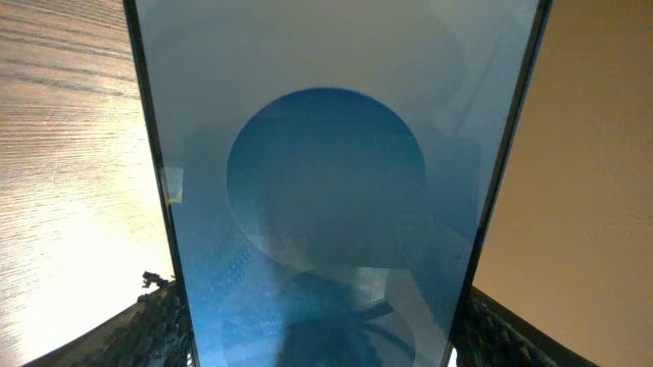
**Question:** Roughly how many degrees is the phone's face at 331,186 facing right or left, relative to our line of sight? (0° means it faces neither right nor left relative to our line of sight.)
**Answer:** right by 3°

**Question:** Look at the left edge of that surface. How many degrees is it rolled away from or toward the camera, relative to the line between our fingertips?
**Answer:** toward by 2°

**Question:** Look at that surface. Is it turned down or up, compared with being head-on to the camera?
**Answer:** down

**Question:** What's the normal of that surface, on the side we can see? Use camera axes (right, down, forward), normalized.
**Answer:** [0.03, 0.36, -0.93]

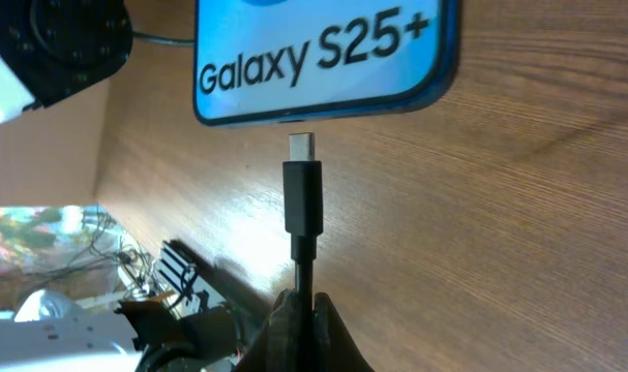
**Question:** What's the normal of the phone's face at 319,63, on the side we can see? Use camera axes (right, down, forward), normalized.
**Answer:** [-0.58, 0.01, -0.82]

